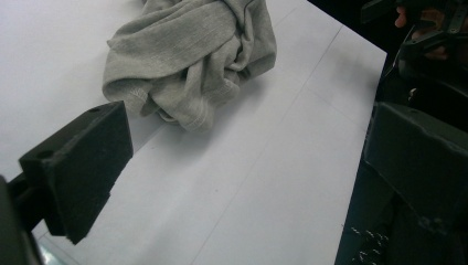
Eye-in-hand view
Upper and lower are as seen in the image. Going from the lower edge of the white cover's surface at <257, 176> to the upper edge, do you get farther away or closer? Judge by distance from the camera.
farther away
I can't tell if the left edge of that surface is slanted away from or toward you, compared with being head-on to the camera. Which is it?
toward me
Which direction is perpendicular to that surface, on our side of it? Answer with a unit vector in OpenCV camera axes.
x=0.35, y=-0.51, z=-0.79
